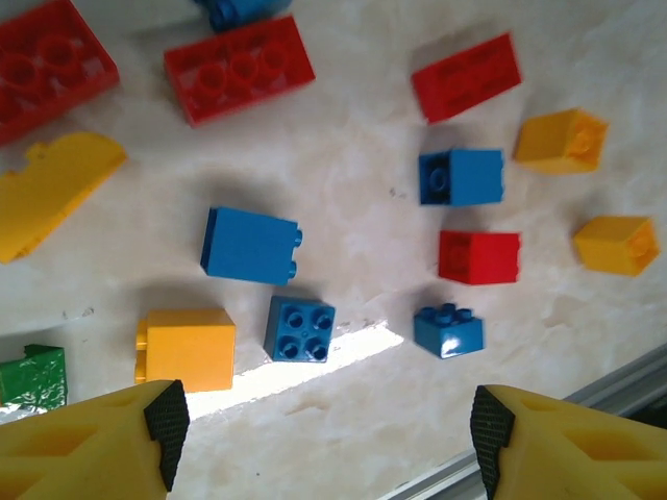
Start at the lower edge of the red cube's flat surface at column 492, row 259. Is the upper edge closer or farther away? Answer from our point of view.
closer
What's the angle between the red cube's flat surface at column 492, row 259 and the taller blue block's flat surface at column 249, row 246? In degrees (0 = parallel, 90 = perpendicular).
1°
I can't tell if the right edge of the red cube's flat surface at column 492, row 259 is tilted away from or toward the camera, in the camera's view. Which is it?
away
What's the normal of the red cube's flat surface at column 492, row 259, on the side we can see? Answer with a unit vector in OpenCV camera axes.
x=0.38, y=0.10, z=-0.92
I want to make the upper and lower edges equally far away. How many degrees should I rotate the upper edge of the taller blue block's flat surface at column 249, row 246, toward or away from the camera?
turn it away from the camera by 4°
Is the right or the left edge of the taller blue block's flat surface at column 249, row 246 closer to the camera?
left
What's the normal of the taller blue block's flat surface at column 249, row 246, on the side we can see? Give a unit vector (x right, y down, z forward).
x=0.39, y=0.08, z=-0.92
